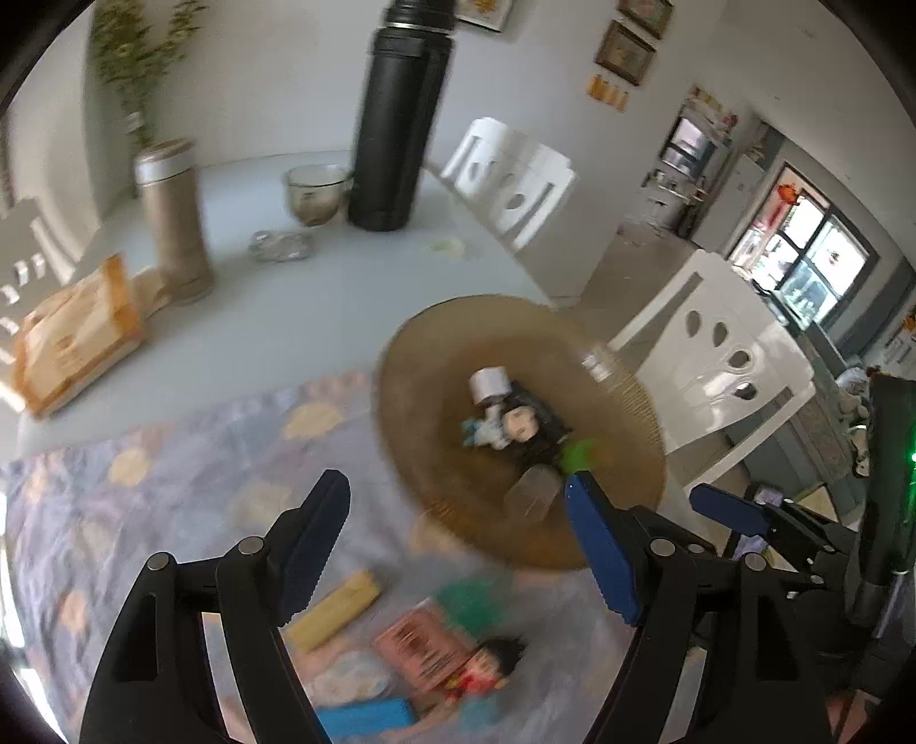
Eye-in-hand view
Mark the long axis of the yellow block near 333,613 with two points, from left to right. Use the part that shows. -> 289,647 and 377,577
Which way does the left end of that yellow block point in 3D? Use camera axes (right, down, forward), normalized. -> x=-0.66, y=0.46, z=-0.60
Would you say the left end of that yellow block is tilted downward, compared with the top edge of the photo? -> Yes.
